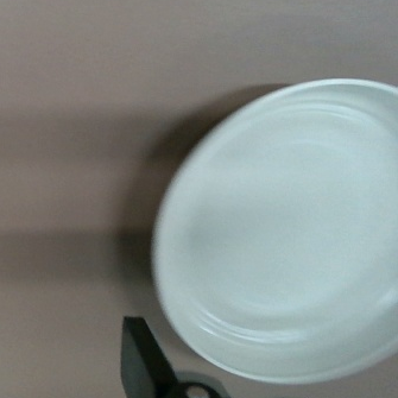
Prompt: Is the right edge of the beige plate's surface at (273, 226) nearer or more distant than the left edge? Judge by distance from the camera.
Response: more distant

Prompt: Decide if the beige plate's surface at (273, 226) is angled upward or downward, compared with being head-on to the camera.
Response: downward

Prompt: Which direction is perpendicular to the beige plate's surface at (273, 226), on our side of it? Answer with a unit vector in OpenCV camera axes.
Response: (0.40, 0.32, -0.86)

